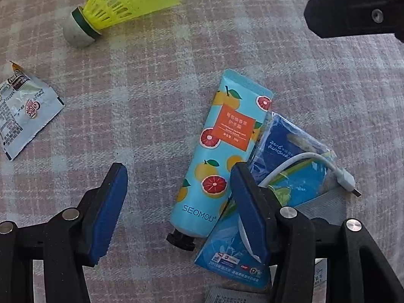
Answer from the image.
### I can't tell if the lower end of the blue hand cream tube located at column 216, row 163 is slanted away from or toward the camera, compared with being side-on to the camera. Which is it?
Toward.

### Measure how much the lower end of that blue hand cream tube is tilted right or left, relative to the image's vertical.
Left by 23 degrees.

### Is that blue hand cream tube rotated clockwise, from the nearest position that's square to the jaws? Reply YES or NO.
YES

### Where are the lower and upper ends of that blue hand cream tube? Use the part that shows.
column 177, row 246 and column 249, row 76

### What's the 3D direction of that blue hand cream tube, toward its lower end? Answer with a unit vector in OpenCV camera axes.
x=-0.39, y=0.90, z=-0.18

